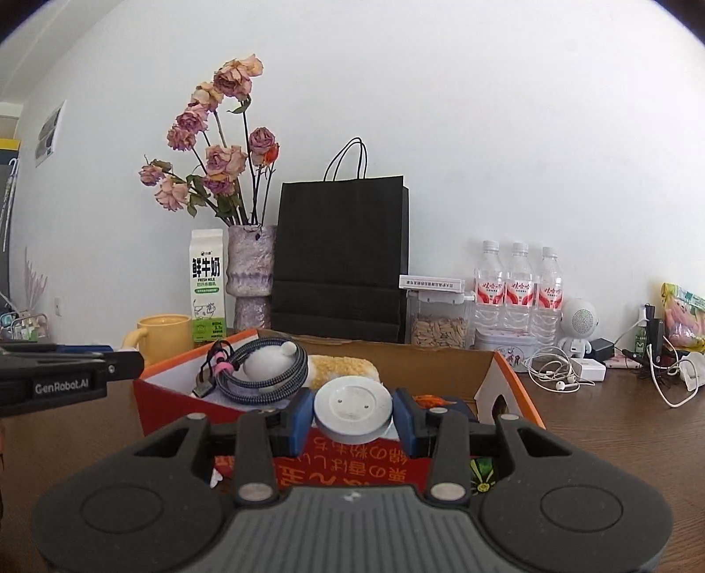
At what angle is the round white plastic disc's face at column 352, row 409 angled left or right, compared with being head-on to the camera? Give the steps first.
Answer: Normal (right, down, forward): [-0.08, -0.85, -0.52]
Result: Left by 6°.
